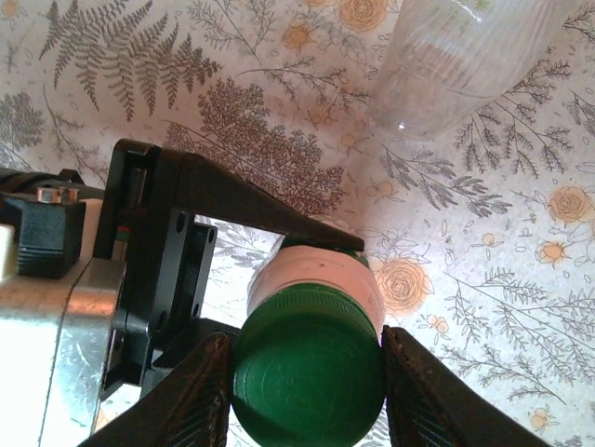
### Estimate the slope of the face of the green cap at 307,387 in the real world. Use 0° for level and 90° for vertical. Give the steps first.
Normal (right, down, forward): (0.01, 0.00, -1.00)
Up: (-0.09, 0.04, -1.00)
Result: 6 degrees

